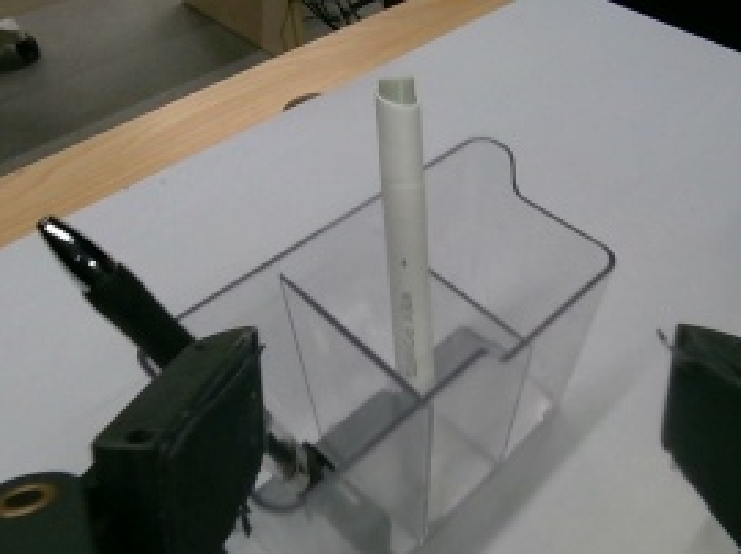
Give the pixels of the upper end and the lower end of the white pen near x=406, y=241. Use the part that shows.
x=395, y=77 and x=416, y=394

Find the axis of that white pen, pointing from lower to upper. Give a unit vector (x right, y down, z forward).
[-0.09, -0.95, -0.30]

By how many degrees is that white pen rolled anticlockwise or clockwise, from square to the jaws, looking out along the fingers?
4° anticlockwise

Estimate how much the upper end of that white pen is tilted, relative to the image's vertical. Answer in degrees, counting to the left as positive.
4

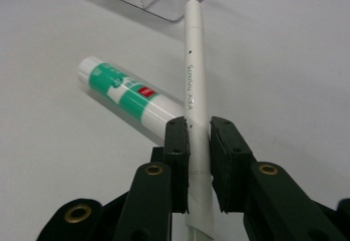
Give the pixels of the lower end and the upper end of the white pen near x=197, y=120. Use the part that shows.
x=202, y=240 and x=192, y=0

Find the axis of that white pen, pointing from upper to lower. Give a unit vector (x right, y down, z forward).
[0.00, 0.93, -0.36]

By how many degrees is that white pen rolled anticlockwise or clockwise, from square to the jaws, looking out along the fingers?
1° anticlockwise

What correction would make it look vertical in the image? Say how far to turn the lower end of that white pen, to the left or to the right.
turn it 2° left

